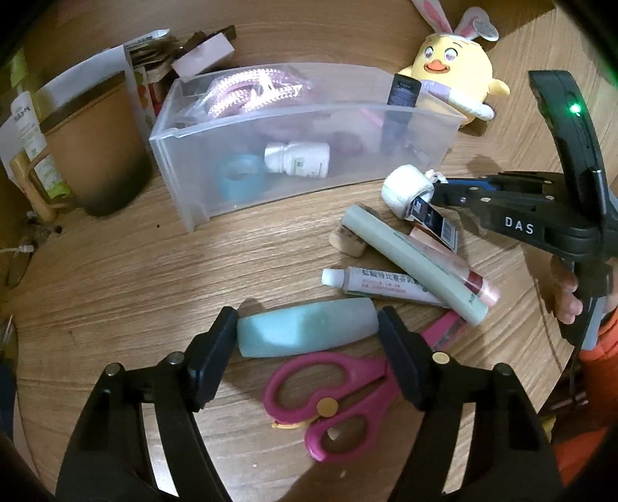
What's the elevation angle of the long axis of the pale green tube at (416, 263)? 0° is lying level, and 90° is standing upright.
1 degree
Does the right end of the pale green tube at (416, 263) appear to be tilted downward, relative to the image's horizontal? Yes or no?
Yes
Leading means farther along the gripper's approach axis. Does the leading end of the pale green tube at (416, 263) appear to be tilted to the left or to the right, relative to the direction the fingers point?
Left
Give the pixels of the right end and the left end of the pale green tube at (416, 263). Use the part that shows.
(483, 318) and (345, 211)
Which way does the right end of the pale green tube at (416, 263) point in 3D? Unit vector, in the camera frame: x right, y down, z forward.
(0.73, 0.59, -0.34)
